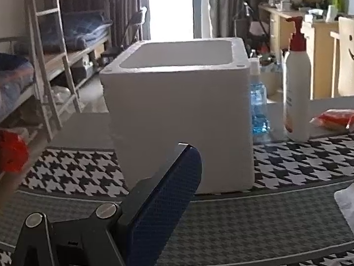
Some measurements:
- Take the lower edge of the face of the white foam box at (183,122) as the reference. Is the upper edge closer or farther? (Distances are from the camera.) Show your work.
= Normal (right, down, forward): x=-0.12, y=0.48, z=-0.87
Result: Closer
